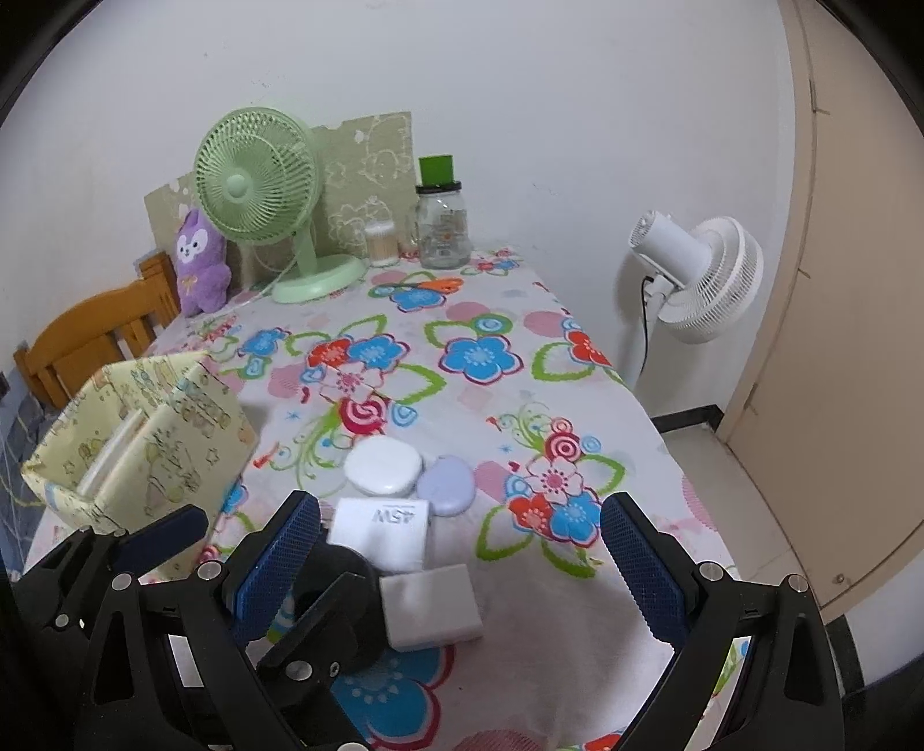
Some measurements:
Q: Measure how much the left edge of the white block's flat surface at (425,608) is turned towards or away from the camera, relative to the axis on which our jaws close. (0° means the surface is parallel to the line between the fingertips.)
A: away by 2 deg
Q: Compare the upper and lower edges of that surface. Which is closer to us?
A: lower
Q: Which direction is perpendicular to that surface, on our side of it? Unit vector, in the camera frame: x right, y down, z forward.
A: x=-0.02, y=-0.79, z=-0.62
